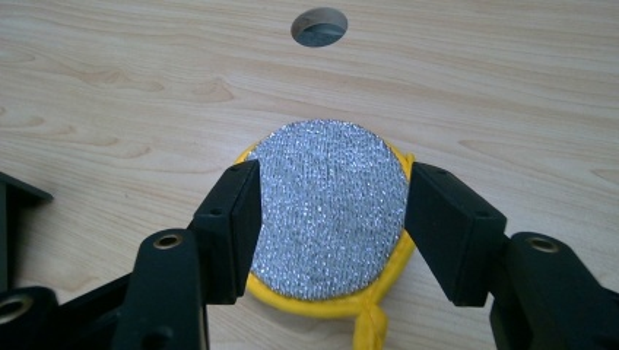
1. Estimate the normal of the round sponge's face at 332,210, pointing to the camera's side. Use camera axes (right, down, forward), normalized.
[-0.14, -0.42, -0.90]
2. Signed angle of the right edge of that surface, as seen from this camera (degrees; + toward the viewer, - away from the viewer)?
5
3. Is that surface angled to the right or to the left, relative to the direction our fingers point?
left
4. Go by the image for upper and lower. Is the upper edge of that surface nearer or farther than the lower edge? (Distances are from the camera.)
farther
